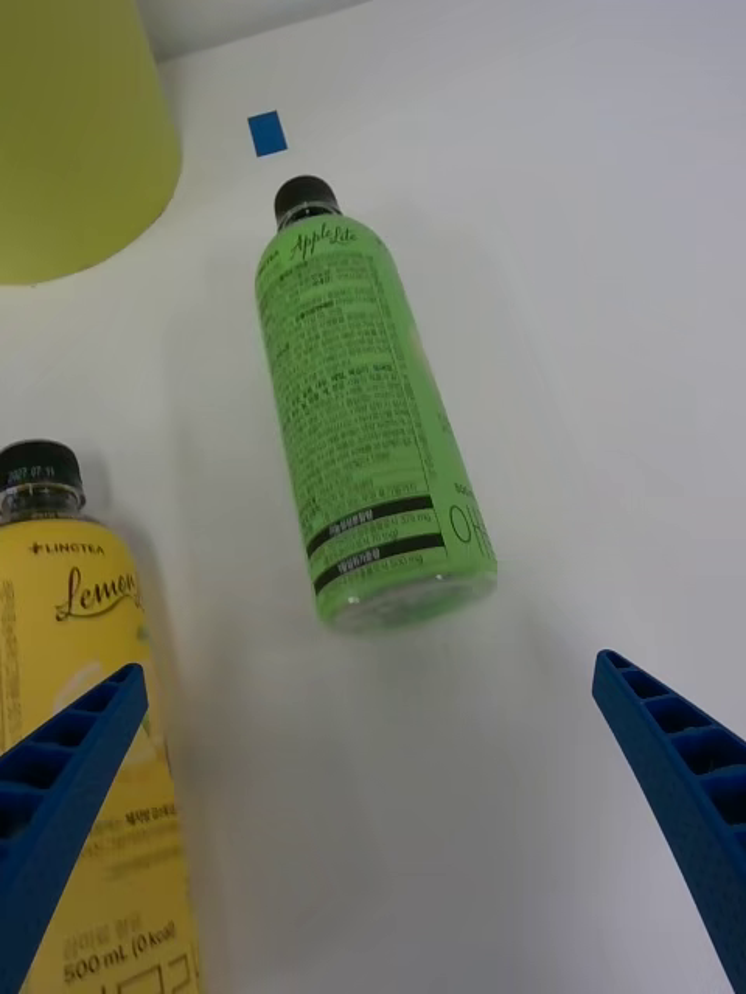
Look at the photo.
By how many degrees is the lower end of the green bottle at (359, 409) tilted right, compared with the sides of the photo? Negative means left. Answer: 14
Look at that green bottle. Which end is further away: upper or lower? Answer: The upper end
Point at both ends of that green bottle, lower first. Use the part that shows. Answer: (412, 621) and (301, 176)
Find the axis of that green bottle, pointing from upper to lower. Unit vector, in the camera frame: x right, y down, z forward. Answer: [0.22, 0.89, -0.40]
